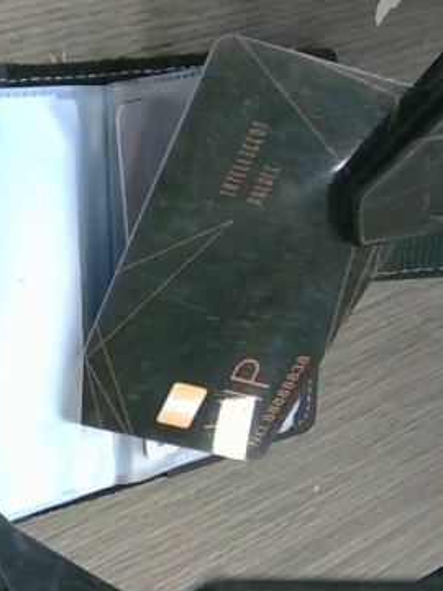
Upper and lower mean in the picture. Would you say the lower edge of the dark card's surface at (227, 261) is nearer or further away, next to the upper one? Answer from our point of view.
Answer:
Further away
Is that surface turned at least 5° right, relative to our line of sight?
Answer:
Yes
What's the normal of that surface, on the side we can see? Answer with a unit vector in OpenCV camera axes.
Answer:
(0.32, 0.32, -0.89)
